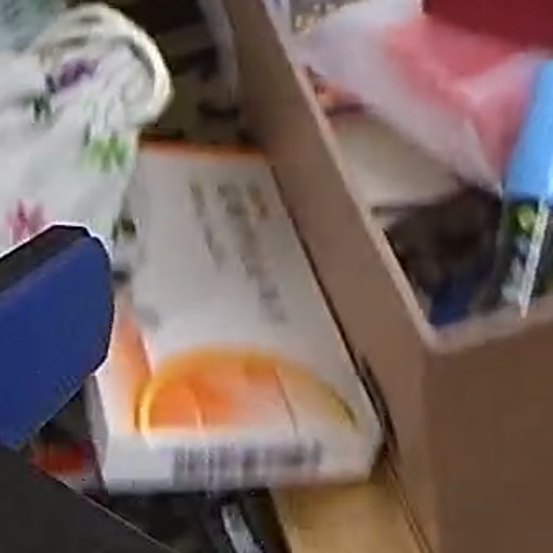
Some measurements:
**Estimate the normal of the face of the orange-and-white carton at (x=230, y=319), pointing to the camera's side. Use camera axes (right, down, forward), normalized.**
(0.24, -0.71, -0.66)

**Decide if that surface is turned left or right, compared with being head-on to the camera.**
right

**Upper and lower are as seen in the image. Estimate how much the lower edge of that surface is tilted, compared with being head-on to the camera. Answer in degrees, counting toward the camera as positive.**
45

